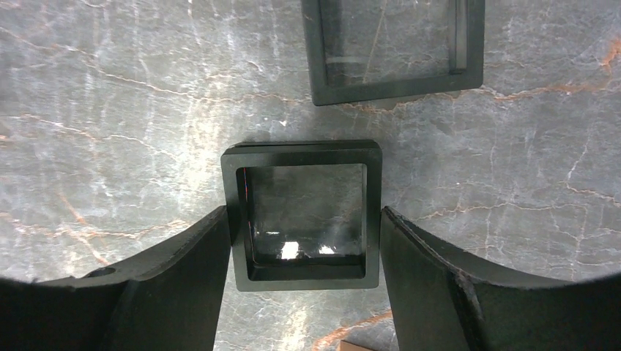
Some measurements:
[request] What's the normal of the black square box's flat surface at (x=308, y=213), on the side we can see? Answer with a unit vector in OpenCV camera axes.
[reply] (-0.05, 0.25, -0.97)
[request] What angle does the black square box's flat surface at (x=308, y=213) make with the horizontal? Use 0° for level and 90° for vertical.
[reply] 2 degrees
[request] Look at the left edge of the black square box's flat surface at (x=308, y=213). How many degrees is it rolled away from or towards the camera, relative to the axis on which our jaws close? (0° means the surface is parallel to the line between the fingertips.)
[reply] away by 3 degrees
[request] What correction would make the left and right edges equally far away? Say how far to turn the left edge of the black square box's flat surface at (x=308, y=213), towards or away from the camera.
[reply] turn it towards the camera by 4 degrees
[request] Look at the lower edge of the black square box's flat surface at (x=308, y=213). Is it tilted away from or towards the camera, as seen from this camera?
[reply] away
